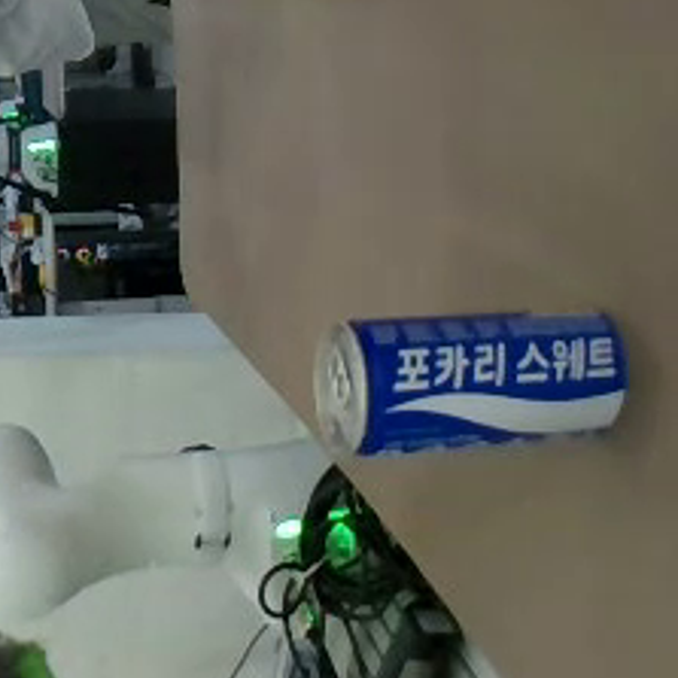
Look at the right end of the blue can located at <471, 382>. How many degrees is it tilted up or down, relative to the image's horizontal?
5° up

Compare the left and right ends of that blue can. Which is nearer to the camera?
left

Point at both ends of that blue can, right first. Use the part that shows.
<623, 368> and <317, 396>

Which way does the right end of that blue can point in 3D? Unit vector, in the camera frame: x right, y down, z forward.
(0.93, -0.07, 0.35)

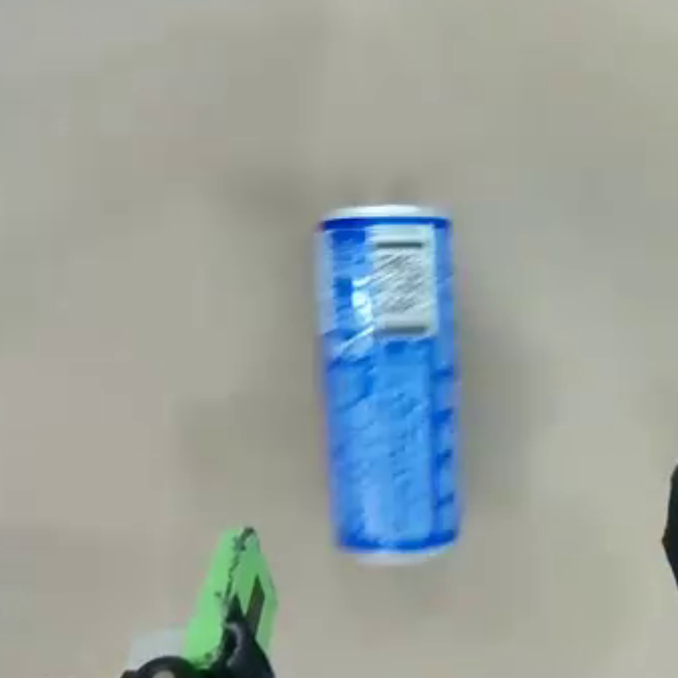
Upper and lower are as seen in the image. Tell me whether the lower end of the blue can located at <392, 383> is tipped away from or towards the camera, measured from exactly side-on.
away

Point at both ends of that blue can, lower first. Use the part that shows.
<405, 560> and <380, 206>

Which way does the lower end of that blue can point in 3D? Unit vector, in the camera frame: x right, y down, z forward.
(0.08, 0.99, 0.11)

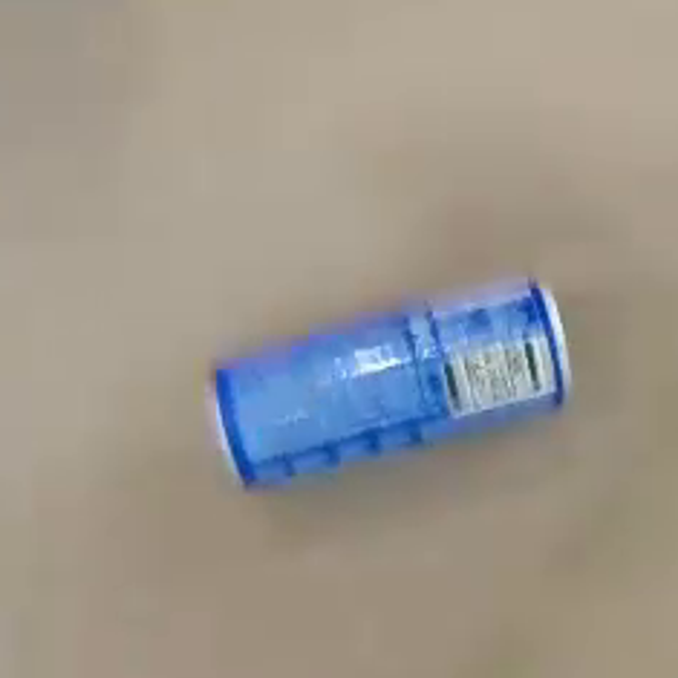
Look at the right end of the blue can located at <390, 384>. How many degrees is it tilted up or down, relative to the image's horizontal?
16° up

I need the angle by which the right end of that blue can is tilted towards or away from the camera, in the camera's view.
1° towards

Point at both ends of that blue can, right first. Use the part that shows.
<564, 339> and <218, 435>

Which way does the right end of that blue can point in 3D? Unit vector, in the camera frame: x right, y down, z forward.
(0.96, -0.26, -0.05)

